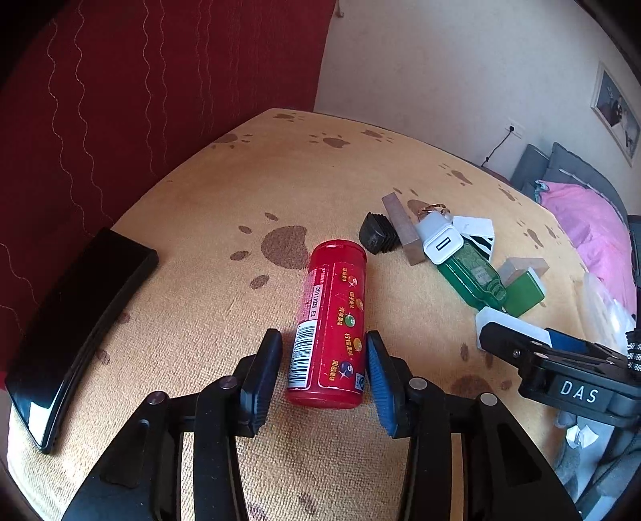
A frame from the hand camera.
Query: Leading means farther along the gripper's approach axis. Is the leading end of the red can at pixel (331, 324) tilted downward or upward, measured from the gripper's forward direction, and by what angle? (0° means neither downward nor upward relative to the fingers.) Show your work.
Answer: Ends: upper (338, 239); lower (324, 408)
Axis, lower to upper (right, down, forward): (0.10, -0.74, 0.66)
Fingers: (-0.01, -0.22, 0.98)
Result: Upward by 36 degrees.
